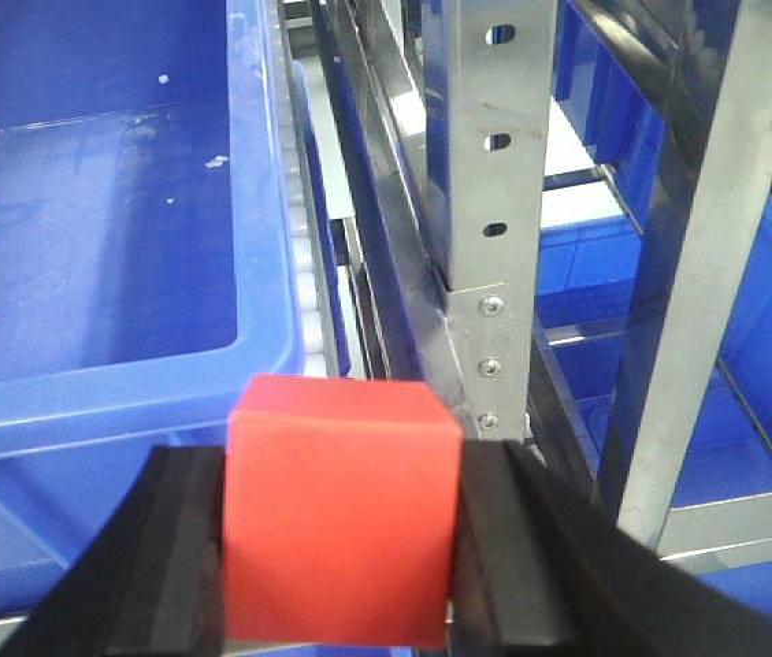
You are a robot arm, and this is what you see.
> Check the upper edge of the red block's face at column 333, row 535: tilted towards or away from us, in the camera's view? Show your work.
Normal (right, down, forward): [0.13, 0.18, -0.97]
Result: towards
